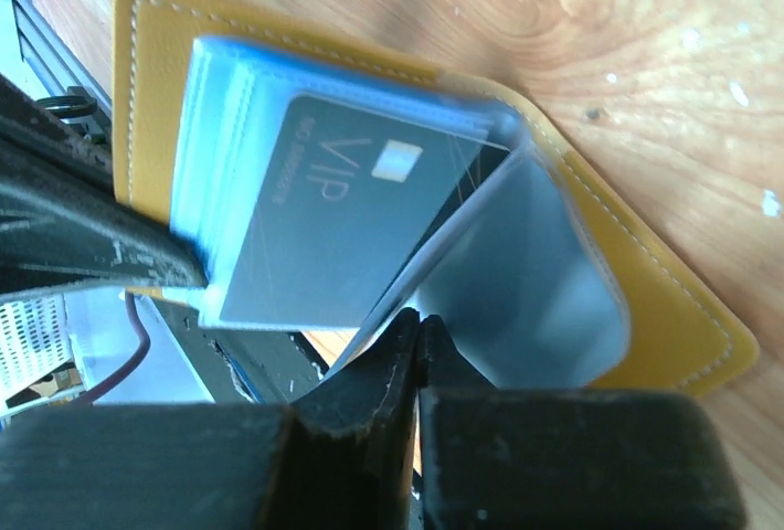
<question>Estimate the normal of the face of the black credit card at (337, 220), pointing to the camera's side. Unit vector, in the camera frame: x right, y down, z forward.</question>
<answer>[0.25, 0.73, -0.64]</answer>
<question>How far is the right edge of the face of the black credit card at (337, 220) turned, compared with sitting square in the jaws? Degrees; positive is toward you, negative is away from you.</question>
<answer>-18</answer>
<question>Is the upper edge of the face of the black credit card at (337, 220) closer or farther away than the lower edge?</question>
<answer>closer</answer>
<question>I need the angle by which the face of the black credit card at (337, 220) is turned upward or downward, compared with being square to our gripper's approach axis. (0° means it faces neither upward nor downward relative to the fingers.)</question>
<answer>0 degrees</answer>
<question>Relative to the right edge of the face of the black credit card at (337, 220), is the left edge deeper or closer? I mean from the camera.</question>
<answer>closer</answer>
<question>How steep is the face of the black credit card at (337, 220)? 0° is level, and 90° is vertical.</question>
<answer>68 degrees</answer>
